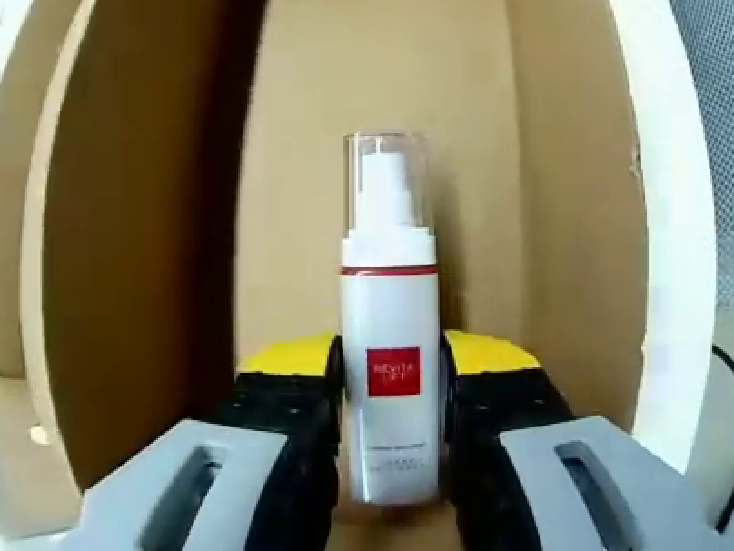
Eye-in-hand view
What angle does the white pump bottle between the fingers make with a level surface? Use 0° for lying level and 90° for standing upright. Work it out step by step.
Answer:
Ends: upper (387, 133); lower (395, 504)
Axis, lower to upper (right, down, forward): x=-0.01, y=-1.00, z=0.04
Up: x=-0.08, y=0.07, z=-0.99
Result: 6 deg
